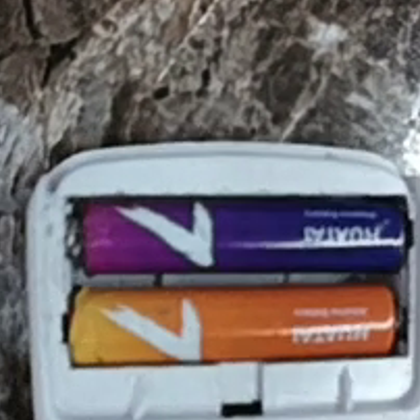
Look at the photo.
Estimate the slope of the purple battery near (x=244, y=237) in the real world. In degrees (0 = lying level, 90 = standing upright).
0 degrees
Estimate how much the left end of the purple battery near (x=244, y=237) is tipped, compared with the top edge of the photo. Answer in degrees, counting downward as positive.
1
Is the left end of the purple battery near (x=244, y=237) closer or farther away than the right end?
Closer
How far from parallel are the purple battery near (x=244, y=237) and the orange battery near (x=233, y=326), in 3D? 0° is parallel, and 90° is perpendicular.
1 degree
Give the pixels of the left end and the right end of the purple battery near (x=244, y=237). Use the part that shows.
(x=82, y=240) and (x=406, y=233)
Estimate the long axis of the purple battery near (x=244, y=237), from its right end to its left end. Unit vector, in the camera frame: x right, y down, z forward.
(-0.99, 0.02, -0.12)
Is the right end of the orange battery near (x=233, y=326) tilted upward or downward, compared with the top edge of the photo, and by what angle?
Upward by 2 degrees
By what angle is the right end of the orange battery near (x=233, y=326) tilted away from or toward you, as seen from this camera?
Away from me by 10 degrees
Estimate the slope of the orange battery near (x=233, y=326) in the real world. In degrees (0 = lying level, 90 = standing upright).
0 degrees
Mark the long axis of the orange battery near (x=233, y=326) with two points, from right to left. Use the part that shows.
(x=396, y=318) and (x=69, y=332)
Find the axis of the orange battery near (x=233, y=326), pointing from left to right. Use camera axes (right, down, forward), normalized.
(0.99, -0.01, 0.13)
